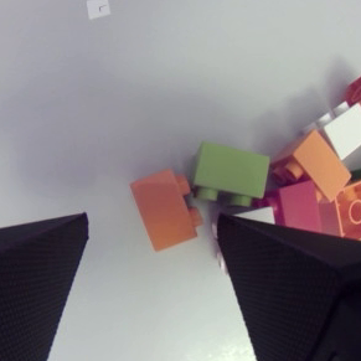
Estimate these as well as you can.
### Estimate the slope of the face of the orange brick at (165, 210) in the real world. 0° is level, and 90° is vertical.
2 degrees

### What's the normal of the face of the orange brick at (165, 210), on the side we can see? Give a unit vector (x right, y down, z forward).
[0.03, -0.12, -0.99]

